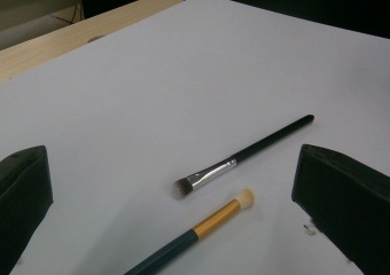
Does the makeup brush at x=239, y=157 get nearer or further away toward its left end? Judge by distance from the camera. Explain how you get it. Ends: left x=174, y=193; right x=313, y=115
Axis, right to left (right, down, forward): (-0.76, 0.36, -0.54)
Result: Nearer
